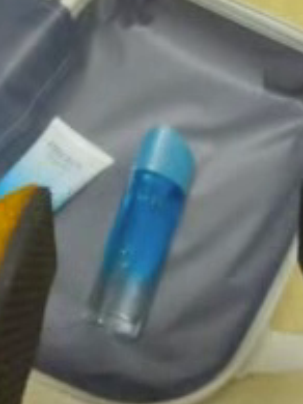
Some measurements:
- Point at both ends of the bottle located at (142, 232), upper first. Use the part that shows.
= (175, 128) and (108, 334)
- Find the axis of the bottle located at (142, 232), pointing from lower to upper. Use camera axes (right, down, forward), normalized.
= (0.26, -0.96, 0.15)
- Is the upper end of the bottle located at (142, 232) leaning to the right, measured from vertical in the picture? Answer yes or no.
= Yes
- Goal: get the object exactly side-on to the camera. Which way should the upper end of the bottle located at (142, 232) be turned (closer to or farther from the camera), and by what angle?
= Turn it closer to the camera by 5 degrees
